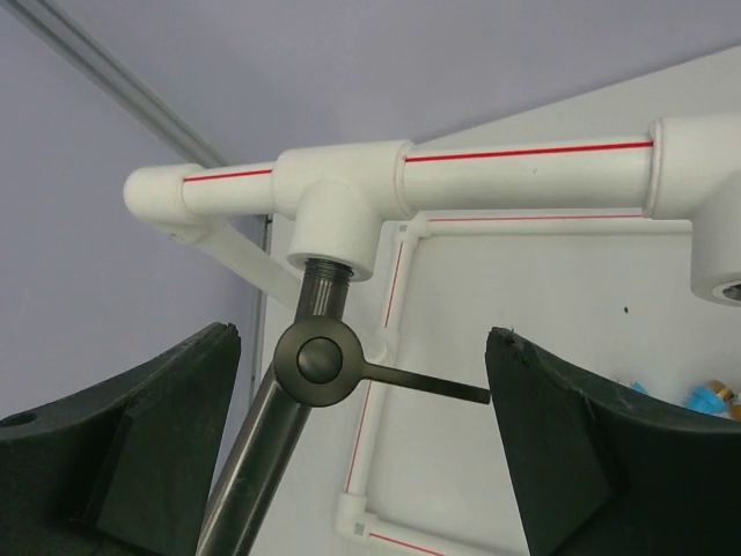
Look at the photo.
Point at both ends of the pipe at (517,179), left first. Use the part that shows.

(401,184) and (650,173)

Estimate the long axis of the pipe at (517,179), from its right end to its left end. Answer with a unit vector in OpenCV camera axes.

x=-0.91, y=-0.04, z=0.42

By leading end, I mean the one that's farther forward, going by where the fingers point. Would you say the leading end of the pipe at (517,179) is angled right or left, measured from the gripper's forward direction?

Left.

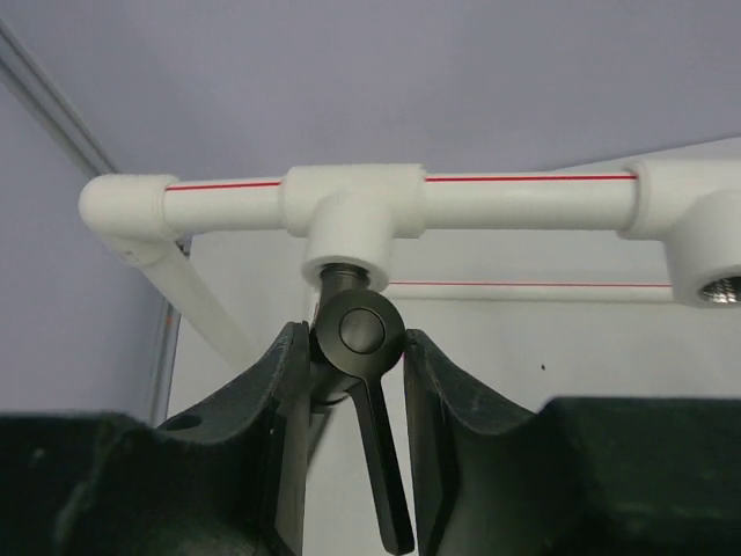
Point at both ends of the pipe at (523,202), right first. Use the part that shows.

(636,202) and (424,203)

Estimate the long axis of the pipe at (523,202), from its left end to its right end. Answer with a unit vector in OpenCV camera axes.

x=0.99, y=0.02, z=-0.16

